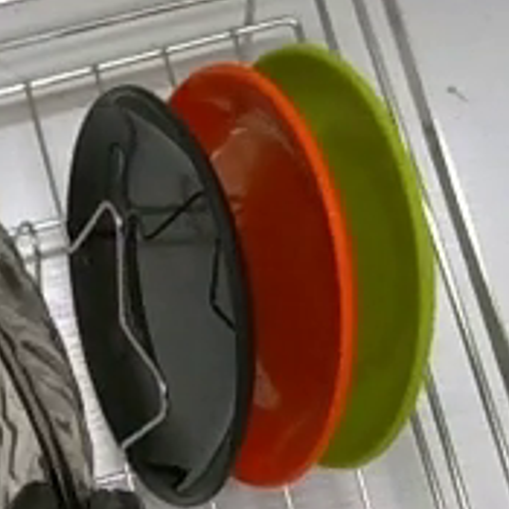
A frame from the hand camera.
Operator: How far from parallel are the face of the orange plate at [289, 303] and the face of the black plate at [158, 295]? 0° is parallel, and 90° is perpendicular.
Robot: 5 degrees
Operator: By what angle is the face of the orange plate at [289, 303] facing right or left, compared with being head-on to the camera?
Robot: 60 degrees left
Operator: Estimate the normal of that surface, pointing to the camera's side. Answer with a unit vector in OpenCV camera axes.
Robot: [-0.88, 0.05, -0.47]
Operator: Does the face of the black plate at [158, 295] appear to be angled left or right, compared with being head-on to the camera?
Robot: Left
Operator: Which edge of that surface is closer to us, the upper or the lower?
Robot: The upper edge
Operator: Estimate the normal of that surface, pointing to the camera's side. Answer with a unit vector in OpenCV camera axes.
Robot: [-0.88, 0.14, -0.46]
